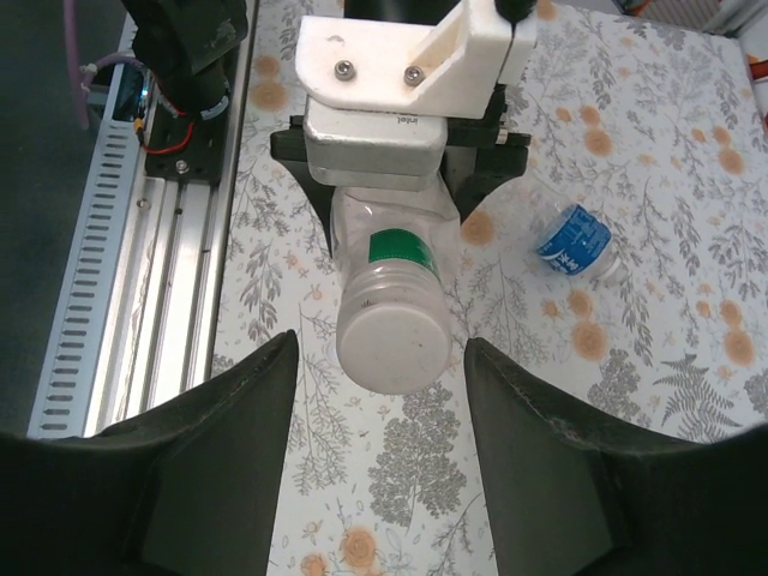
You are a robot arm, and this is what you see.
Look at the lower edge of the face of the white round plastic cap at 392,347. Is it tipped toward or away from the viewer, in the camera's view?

away

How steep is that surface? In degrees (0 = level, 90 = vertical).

48 deg

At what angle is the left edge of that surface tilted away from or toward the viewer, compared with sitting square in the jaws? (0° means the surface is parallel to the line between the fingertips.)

0 deg

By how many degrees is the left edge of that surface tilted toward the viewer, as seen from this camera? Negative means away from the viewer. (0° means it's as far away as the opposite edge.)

0

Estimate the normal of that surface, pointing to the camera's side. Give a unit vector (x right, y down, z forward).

x=-0.01, y=0.47, z=-0.88

